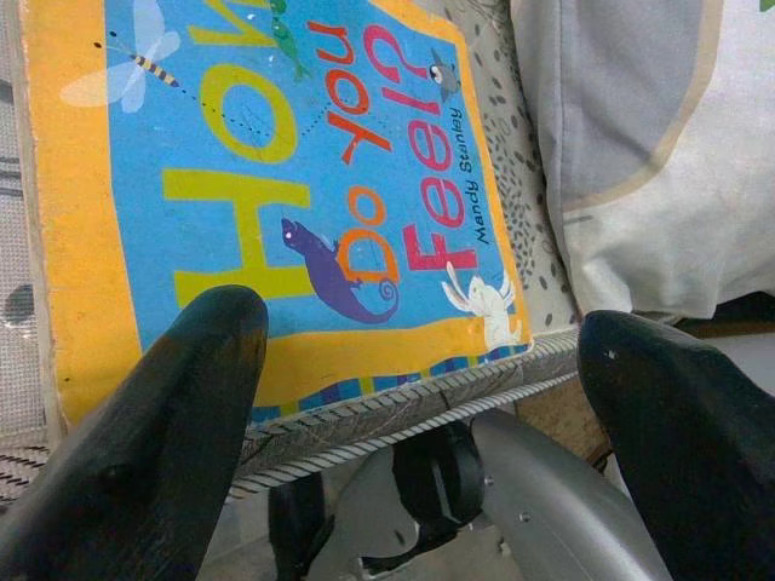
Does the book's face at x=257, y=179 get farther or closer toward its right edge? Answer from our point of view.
farther
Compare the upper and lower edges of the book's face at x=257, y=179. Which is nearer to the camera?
the lower edge
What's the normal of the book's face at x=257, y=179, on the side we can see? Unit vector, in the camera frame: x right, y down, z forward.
x=0.67, y=-0.19, z=-0.72
